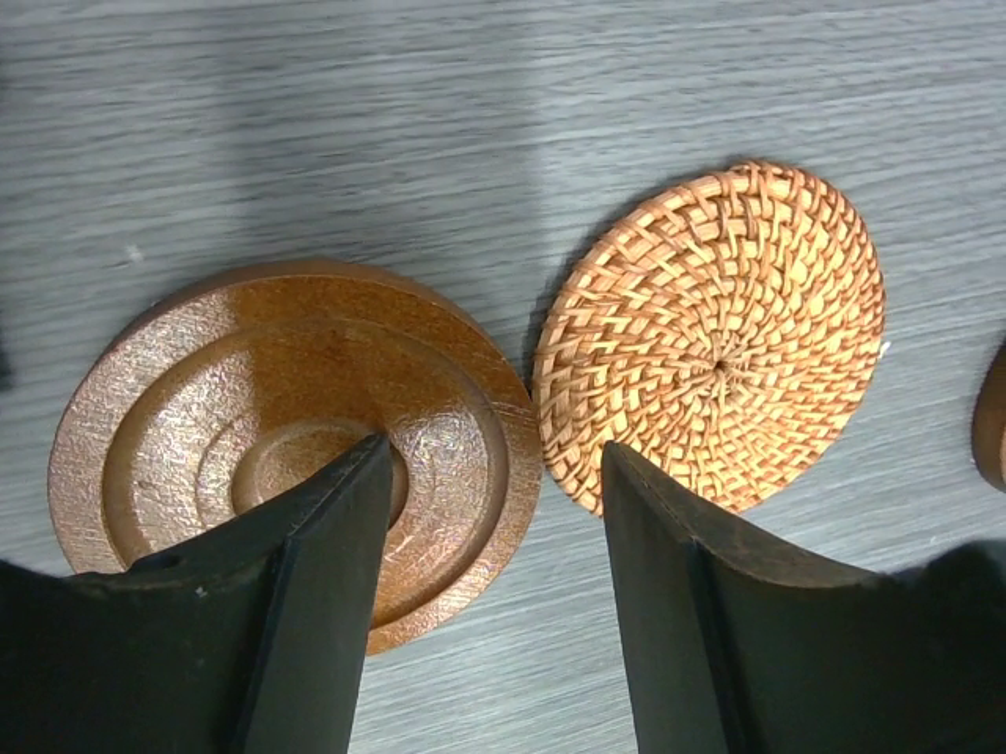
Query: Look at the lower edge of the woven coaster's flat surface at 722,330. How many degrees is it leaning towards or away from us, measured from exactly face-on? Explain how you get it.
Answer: Normal (right, down, forward): [0.25, 0.40, -0.88]
Result: 24° away.
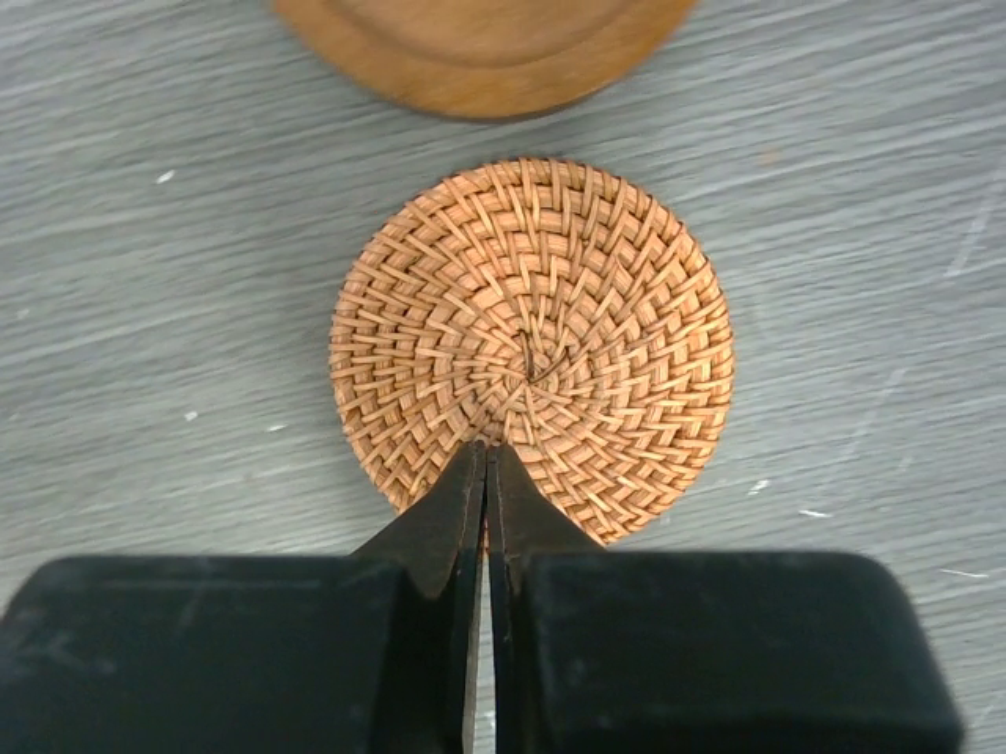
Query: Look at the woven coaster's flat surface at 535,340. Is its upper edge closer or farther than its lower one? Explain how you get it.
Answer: Normal (right, down, forward): [-0.06, 0.20, -0.98]
Result: Closer.
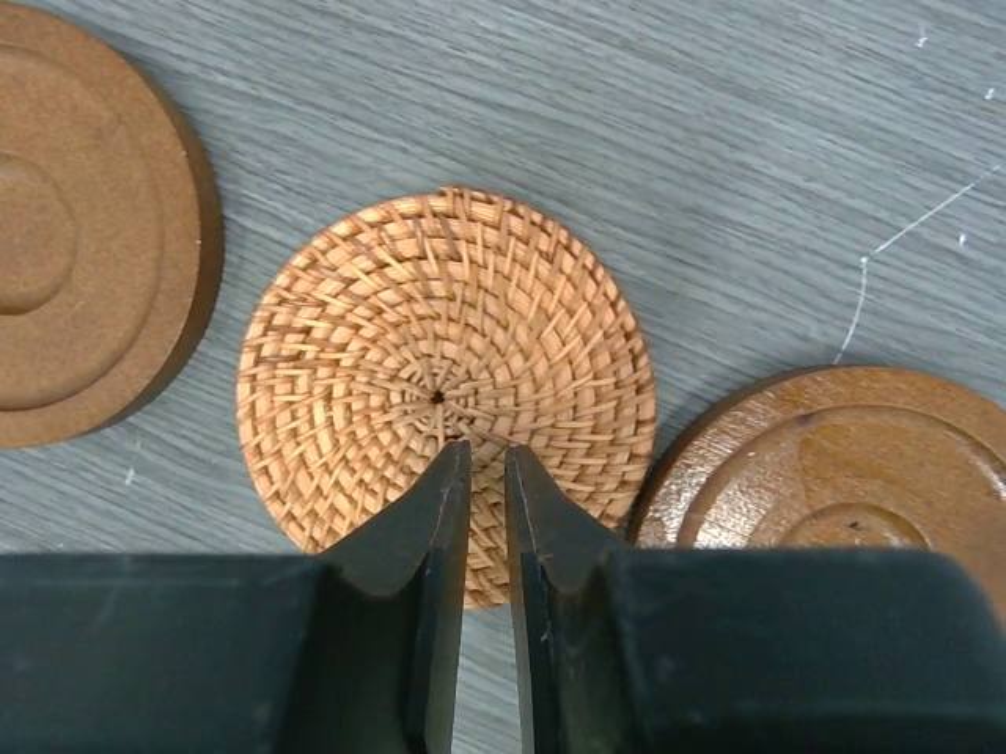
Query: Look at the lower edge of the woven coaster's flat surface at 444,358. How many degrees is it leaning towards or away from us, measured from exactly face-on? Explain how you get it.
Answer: Normal (right, down, forward): [-0.04, 0.07, -1.00]
Result: 2° away.
